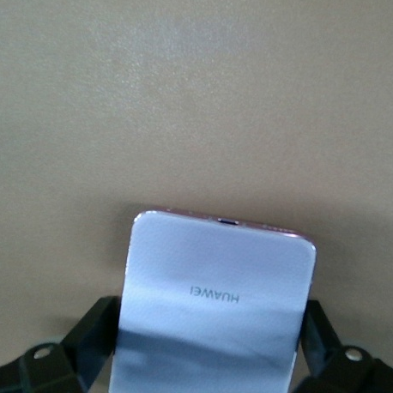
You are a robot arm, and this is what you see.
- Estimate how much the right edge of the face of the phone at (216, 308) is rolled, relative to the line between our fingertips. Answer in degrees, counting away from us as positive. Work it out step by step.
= Normal (right, down, forward): x=-0.10, y=0.09, z=-0.99
Line between the fingertips: x=0.99, y=-0.01, z=-0.10
Result: 0
